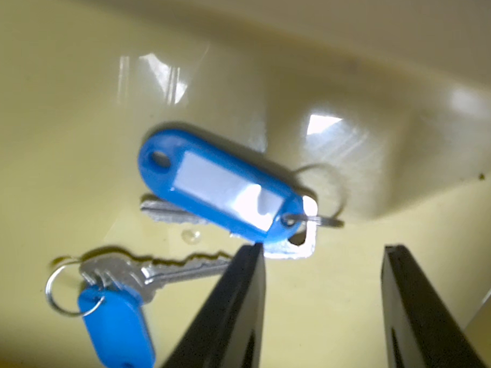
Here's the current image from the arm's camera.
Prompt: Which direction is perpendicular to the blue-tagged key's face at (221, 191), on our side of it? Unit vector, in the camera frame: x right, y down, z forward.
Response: (-0.24, 0.63, -0.74)

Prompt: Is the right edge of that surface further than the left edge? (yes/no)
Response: no

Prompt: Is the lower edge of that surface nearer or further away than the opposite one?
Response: further away

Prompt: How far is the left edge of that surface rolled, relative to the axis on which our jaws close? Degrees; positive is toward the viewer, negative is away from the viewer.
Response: -2

